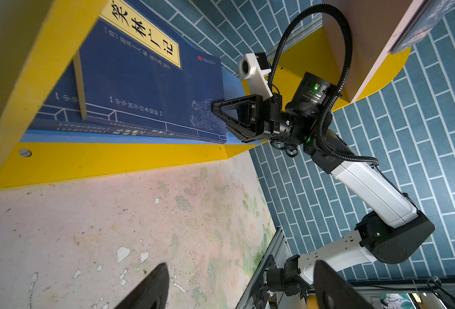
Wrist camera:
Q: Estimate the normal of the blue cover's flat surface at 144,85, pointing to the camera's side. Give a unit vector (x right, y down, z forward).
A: (0.83, -0.20, -0.52)
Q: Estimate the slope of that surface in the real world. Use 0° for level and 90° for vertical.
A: 9°
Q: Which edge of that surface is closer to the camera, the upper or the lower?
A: the lower edge
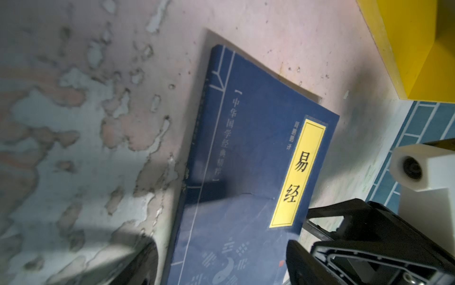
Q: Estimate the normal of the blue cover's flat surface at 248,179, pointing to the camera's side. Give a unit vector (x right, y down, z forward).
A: (0.50, 0.23, -0.84)
